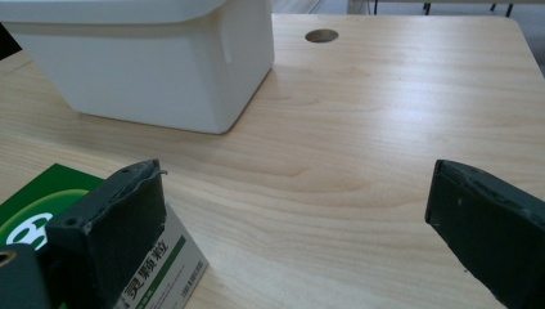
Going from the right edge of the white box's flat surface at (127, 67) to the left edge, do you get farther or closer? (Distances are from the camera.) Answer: Farther.
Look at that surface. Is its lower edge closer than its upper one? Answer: No.
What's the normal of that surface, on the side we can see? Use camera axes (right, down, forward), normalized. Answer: [-0.31, 0.74, -0.59]
